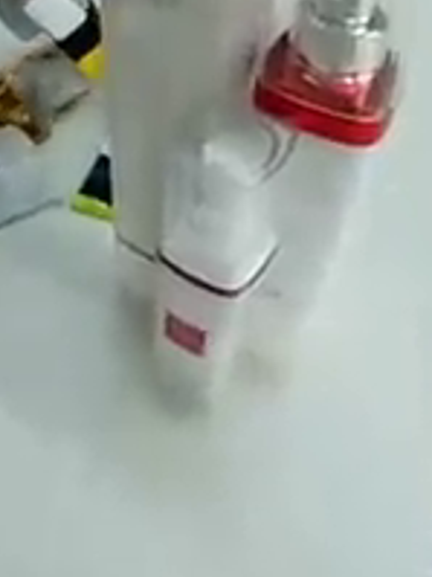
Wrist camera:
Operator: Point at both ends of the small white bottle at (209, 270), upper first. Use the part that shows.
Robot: (228, 137) and (185, 402)
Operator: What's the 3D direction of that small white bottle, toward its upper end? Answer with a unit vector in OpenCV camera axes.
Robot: (0.11, -0.66, -0.74)
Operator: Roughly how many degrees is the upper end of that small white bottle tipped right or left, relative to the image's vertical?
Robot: 9 deg right
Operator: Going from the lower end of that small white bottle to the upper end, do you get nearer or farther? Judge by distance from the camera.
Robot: nearer
